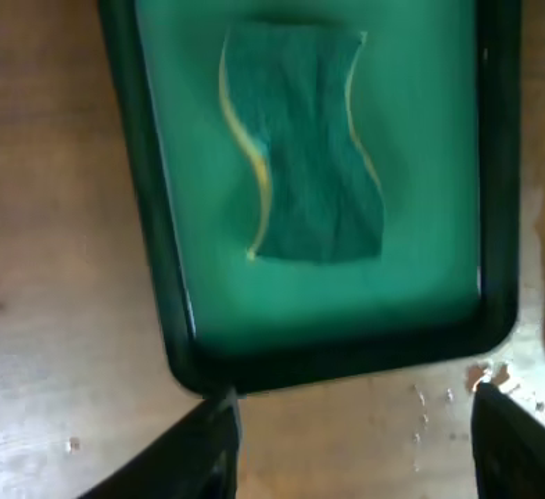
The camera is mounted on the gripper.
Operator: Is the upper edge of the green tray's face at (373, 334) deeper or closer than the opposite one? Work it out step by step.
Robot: Normal (right, down, forward): [0.00, 0.23, -0.97]
Result: Closer.
